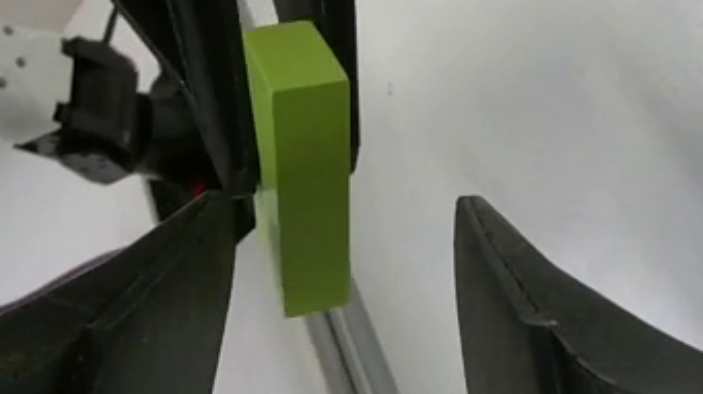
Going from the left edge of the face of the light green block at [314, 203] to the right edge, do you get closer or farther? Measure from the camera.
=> Farther
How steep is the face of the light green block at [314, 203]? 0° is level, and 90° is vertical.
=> 73 degrees
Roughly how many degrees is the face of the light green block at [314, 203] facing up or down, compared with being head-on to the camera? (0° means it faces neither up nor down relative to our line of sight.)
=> 38 degrees down
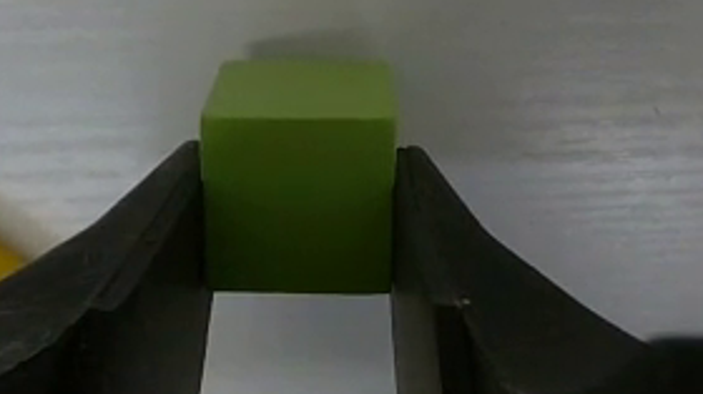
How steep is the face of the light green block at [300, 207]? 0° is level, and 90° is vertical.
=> 5 degrees
